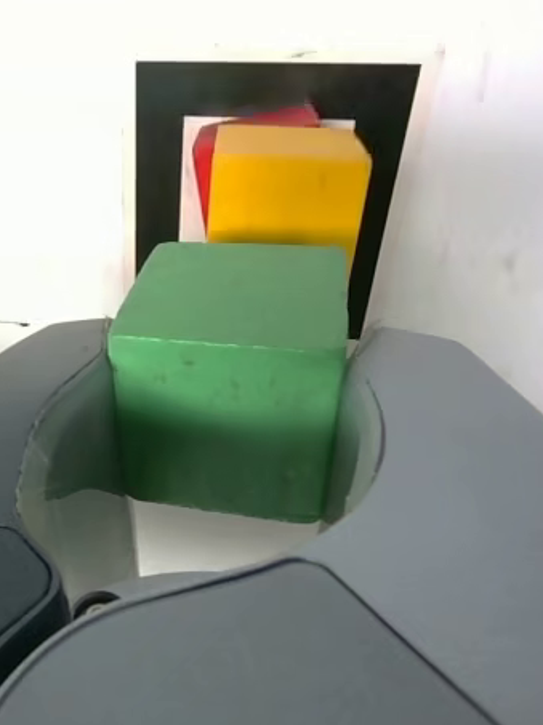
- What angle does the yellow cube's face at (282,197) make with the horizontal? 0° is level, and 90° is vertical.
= 2 deg
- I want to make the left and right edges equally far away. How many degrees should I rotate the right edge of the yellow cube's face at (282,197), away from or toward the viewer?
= turn it toward the viewer by 3 deg
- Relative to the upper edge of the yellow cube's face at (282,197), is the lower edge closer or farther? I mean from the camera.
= farther
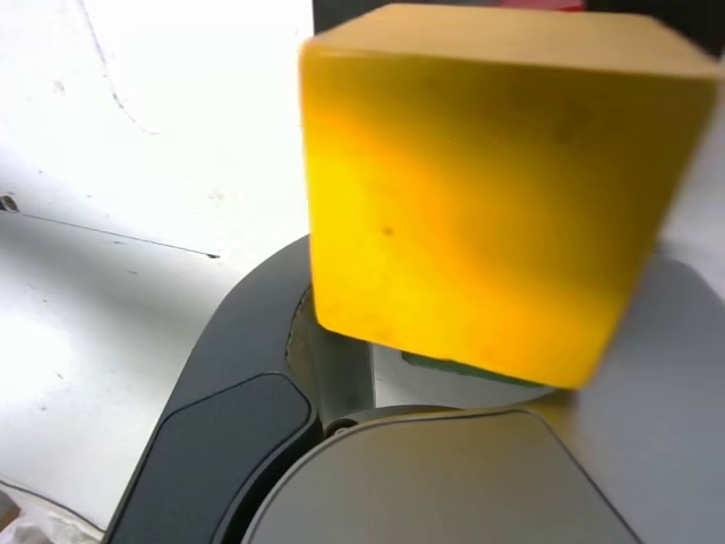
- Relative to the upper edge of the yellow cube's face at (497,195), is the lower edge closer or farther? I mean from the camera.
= farther
